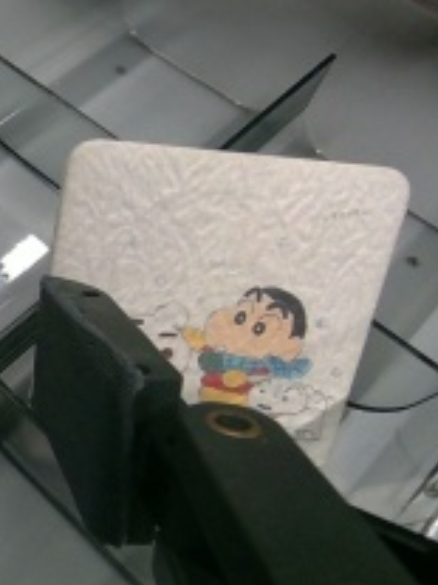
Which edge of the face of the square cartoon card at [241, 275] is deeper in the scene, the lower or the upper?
The lower edge
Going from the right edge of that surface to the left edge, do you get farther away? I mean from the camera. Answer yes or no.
No
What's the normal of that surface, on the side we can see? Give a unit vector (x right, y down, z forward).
[0.40, 0.20, -0.89]
